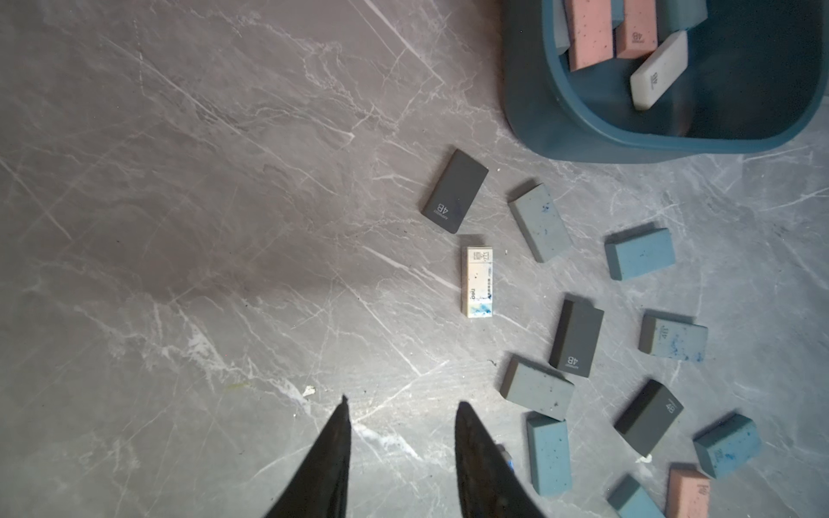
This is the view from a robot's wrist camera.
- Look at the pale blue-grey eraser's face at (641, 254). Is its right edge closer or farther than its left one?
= farther
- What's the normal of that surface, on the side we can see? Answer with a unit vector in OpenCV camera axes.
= x=0.17, y=0.03, z=-0.99
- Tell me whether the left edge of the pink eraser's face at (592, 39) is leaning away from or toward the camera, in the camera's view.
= toward
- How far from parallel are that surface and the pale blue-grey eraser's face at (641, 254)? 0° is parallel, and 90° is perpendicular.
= 16 degrees
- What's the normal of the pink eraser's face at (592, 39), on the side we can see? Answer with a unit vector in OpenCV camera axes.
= x=0.12, y=0.30, z=-0.95
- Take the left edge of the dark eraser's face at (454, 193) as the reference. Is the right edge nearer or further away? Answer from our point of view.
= further away
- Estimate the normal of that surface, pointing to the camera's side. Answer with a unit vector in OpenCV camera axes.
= x=0.17, y=0.01, z=-0.98
